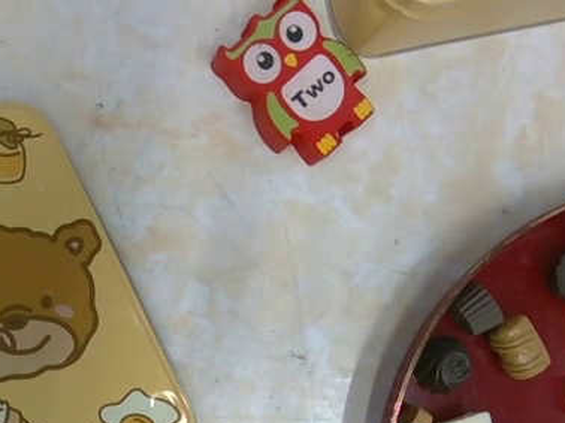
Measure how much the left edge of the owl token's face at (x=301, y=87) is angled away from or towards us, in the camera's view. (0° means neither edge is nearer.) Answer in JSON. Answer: {"direction": "towards", "degrees": 19}
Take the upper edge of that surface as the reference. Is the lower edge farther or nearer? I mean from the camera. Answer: nearer
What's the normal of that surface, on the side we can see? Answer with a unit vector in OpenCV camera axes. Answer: x=0.28, y=-0.14, z=-0.95
